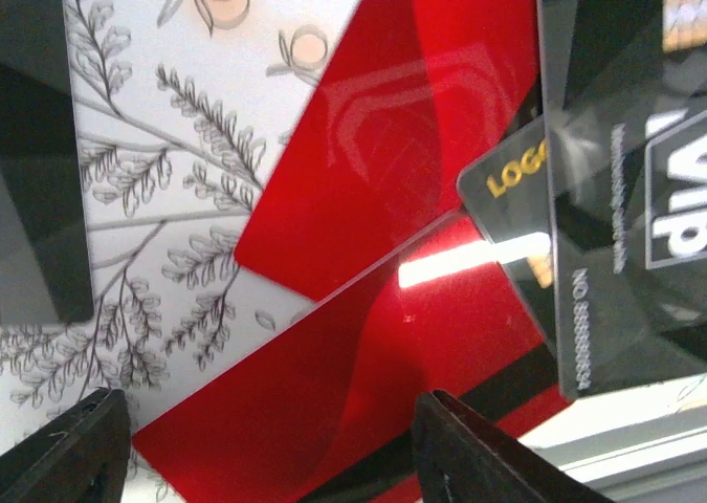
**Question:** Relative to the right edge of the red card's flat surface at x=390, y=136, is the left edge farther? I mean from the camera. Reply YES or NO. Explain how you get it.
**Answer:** Normal (right, down, forward): (0.22, 0.23, -0.95)
Result: NO

